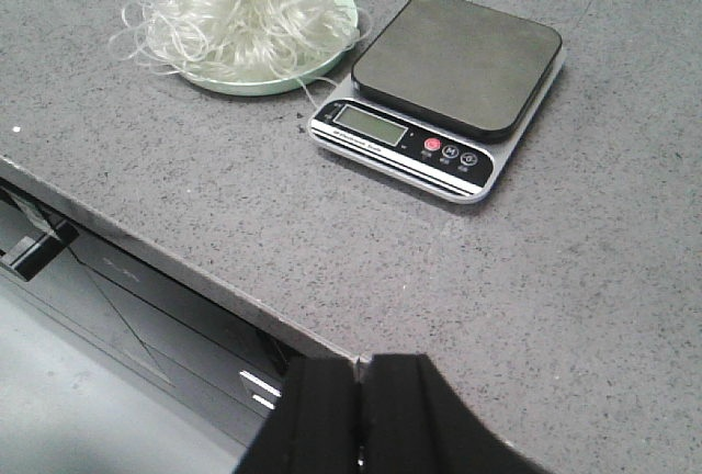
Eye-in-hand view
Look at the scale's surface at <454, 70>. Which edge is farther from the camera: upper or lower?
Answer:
The upper edge.
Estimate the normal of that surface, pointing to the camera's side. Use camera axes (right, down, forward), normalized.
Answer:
x=0.00, y=-0.57, z=-0.82
